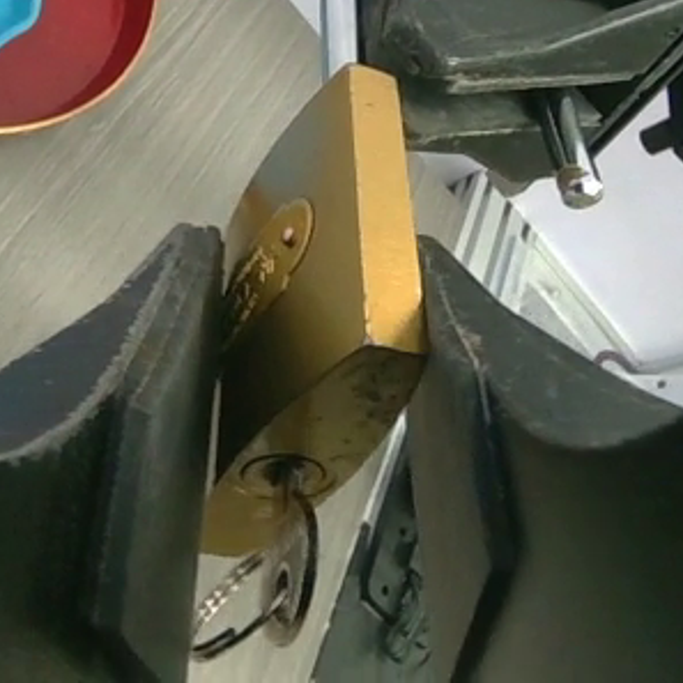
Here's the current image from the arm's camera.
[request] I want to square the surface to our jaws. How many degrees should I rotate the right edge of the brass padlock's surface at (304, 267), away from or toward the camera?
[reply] turn it 55° away from the camera
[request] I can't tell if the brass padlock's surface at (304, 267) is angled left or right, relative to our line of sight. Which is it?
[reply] left
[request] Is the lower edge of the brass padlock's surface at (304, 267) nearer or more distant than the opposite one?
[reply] nearer
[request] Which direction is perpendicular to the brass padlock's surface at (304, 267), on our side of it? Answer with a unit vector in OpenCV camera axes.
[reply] x=-0.81, y=-0.29, z=-0.51
